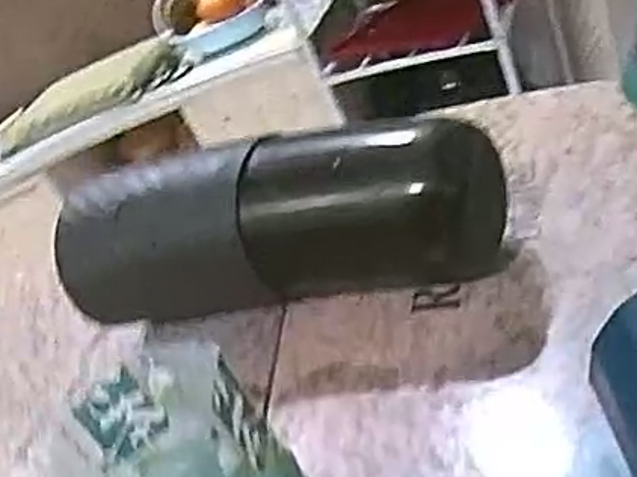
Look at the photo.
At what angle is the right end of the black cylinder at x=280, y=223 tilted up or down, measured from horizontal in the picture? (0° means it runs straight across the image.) 10° up
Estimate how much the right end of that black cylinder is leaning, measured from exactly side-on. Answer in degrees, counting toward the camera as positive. 26
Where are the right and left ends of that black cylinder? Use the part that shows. x=506, y=197 and x=58, y=275
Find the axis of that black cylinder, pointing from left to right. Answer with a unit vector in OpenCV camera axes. x=0.92, y=-0.12, z=-0.38
